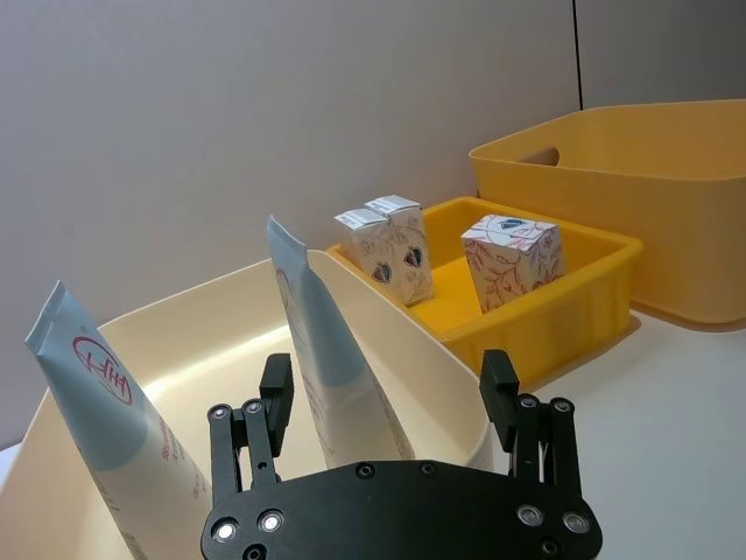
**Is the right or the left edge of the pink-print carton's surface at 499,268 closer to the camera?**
Right.

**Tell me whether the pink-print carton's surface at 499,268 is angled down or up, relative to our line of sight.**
Down.

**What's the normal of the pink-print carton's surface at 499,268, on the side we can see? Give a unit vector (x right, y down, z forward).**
(-0.75, 0.50, -0.42)

